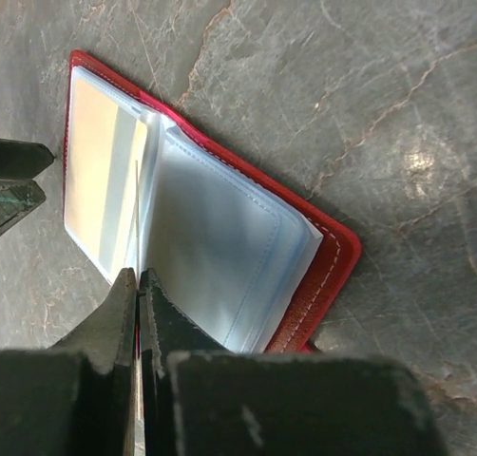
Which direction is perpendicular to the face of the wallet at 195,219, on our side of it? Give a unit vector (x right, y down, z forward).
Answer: (-0.66, 0.21, -0.72)
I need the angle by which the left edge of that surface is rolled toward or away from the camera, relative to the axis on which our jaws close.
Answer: 54° away.
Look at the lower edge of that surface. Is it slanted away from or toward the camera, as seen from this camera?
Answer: Away.
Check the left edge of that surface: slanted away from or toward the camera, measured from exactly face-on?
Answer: Away.
